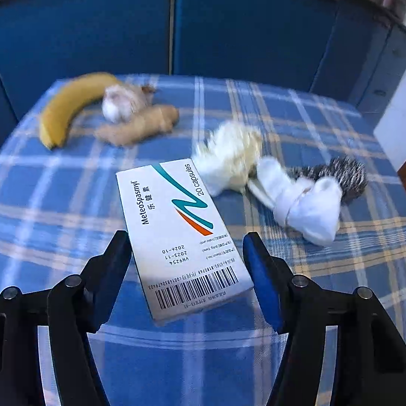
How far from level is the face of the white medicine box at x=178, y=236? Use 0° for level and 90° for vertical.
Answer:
5 deg.
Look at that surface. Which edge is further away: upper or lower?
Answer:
The upper edge.
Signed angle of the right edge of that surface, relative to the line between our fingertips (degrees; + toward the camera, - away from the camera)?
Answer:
-2
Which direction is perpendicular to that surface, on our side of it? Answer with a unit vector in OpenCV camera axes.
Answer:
x=0.10, y=-0.61, z=-0.79
